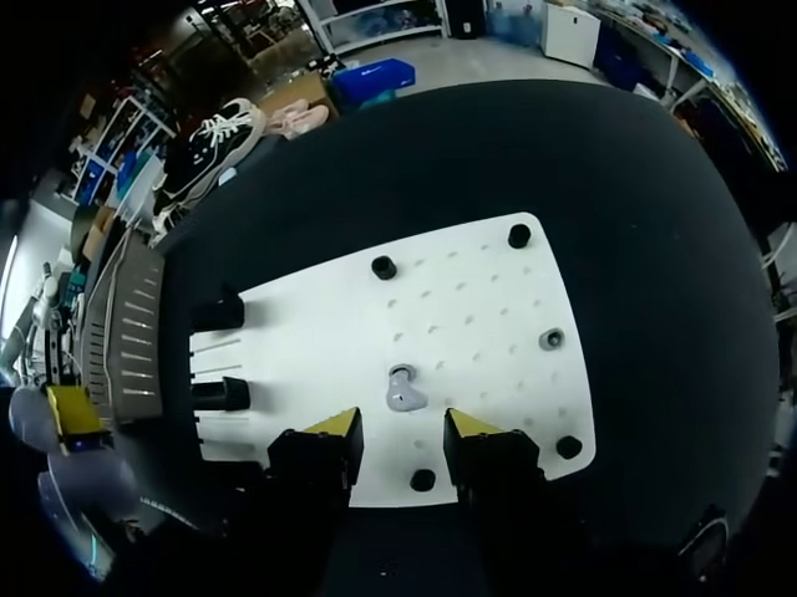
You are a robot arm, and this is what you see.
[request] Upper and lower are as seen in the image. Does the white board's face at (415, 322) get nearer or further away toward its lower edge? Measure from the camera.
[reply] Nearer
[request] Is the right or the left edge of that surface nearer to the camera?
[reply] Right
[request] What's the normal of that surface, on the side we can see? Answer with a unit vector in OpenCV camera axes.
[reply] x=-0.23, y=-0.27, z=-0.93
